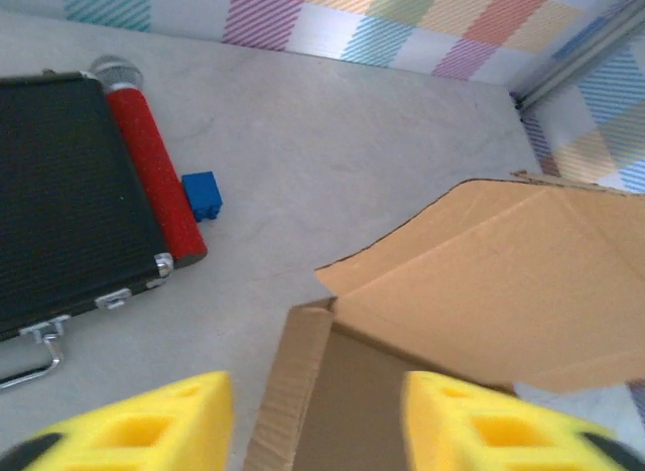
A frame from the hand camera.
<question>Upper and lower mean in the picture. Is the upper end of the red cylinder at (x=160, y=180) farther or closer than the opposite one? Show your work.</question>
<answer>Ends: upper (x=122, y=88); lower (x=193, y=263)
Axis, lower to upper (right, down, forward): [-0.42, -0.90, 0.14]
Result: farther</answer>
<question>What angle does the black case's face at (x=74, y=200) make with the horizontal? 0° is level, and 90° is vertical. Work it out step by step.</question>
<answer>Normal (right, down, forward): [0.40, -0.34, -0.85]
Up: [0.40, -0.35, -0.84]
Result: 1°</answer>
